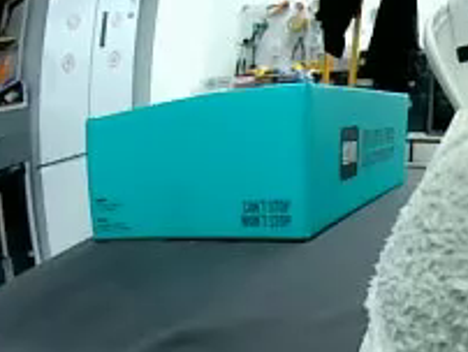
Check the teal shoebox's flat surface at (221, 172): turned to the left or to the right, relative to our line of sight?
to the left
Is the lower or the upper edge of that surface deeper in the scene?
the lower edge
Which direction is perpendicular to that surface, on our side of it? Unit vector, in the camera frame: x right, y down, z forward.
x=-0.54, y=0.15, z=-0.83
